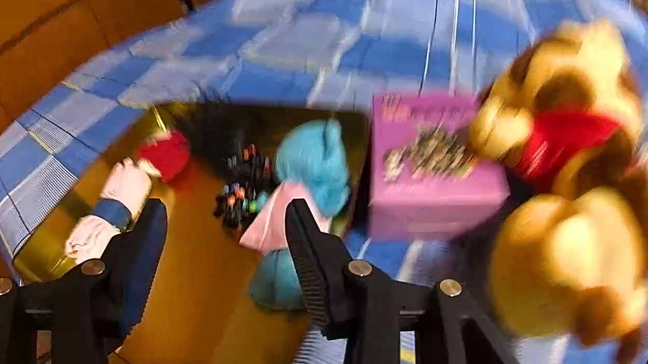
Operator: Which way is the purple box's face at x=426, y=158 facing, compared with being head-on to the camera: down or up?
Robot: Up
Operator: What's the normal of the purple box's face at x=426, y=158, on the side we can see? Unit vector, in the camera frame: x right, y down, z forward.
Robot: (-0.10, -0.61, -0.79)
